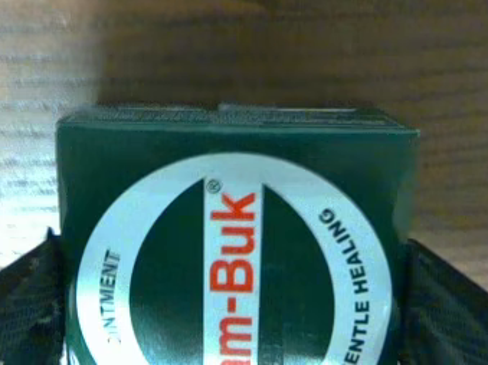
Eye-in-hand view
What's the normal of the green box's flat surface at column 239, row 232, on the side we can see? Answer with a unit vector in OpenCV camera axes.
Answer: [0.02, 0.24, -0.97]
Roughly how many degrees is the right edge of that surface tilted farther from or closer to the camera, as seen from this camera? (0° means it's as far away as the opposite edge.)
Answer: 1 degree farther
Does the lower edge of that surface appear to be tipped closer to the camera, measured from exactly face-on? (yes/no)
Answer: no
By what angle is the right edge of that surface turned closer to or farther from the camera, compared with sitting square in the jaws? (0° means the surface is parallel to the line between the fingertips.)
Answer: 0 degrees
